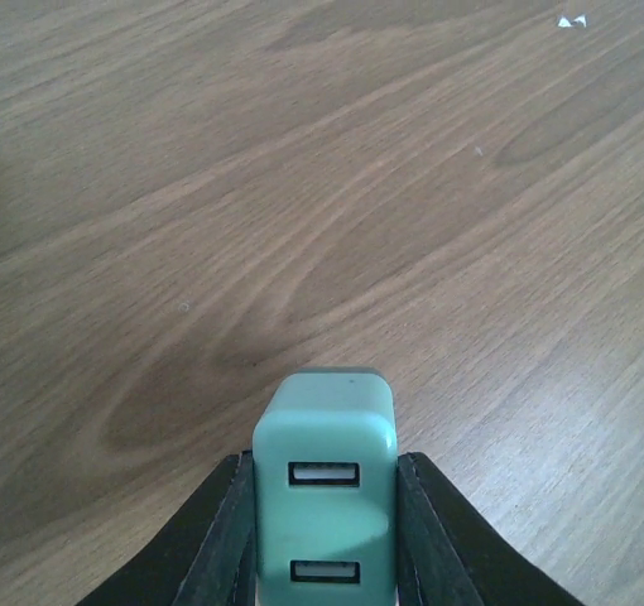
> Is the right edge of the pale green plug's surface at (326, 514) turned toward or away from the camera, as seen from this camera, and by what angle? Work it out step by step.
Normal (right, down, forward): x=-0.07, y=0.05, z=-1.00
Result: 4° toward.
